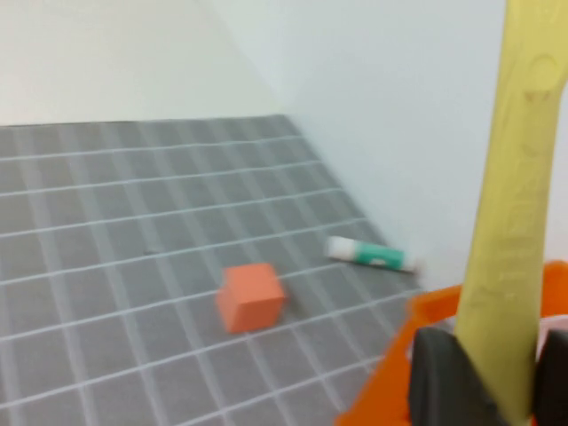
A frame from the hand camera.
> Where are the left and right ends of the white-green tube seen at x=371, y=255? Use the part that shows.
x=326, y=245 and x=417, y=265
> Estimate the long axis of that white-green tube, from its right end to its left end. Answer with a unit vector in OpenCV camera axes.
[-0.96, -0.21, -0.16]
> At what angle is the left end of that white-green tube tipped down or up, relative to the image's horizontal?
Up by 12°.
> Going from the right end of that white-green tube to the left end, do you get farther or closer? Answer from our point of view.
Closer.
